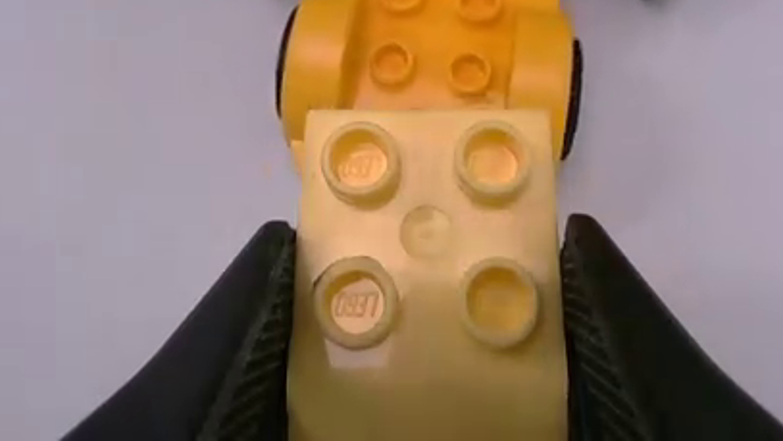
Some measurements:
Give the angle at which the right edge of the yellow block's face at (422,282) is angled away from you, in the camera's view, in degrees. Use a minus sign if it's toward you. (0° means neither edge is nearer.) -1
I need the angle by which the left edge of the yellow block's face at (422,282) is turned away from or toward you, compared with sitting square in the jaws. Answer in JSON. {"direction": "toward", "degrees": 1}
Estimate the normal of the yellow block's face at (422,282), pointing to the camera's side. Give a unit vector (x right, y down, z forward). [-0.05, -0.16, -0.99]
